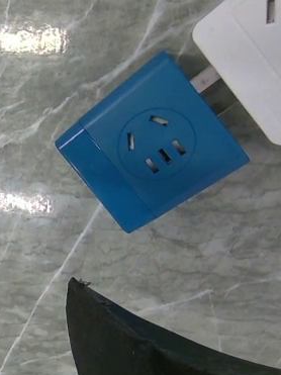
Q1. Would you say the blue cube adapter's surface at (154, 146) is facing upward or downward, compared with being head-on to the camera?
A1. down

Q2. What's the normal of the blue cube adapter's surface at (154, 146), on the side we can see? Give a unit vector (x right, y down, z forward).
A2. [-0.01, 0.28, -0.96]

